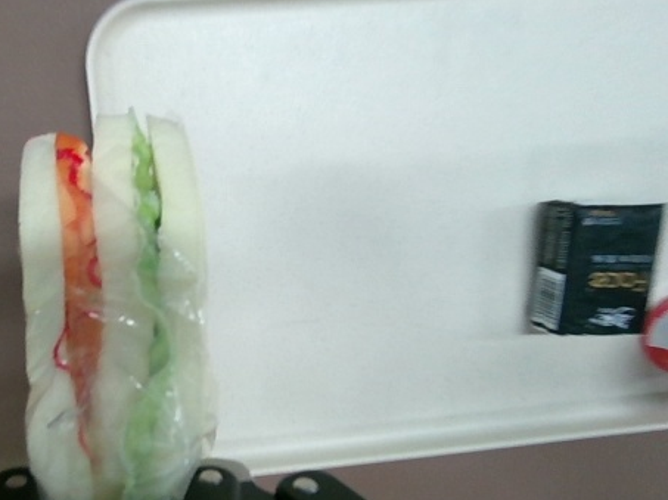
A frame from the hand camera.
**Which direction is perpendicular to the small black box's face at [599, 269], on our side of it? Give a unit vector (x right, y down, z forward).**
(0.20, 0.19, -0.96)

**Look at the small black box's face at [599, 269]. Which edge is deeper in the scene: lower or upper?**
the lower edge

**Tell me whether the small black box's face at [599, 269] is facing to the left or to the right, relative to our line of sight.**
to the right

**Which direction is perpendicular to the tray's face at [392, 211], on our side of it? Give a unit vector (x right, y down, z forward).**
(0.29, 0.18, -0.94)

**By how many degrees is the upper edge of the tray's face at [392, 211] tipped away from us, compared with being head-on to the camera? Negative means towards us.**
-7

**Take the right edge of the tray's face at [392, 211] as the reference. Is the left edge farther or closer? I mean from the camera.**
closer

